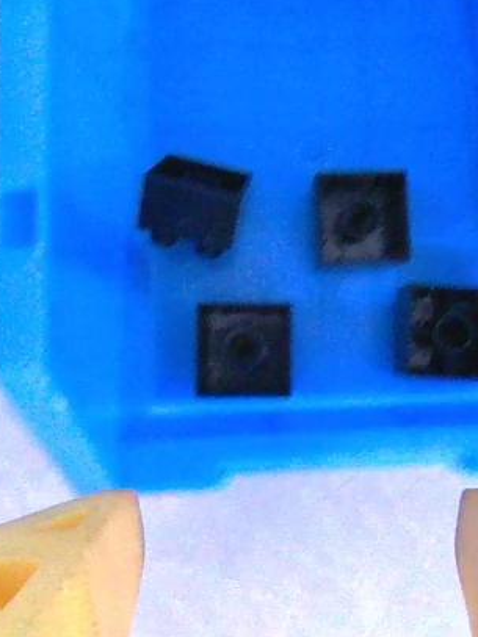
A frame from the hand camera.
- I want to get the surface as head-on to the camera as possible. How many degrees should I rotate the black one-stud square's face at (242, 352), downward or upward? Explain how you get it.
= Normal (right, down, forward): (-0.01, -0.07, -1.00)
Result: turn it down by 1 degree
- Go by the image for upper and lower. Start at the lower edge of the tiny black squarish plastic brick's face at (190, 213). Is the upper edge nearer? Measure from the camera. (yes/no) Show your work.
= Normal (right, down, forward): (-0.09, 0.45, -0.89)
Result: yes
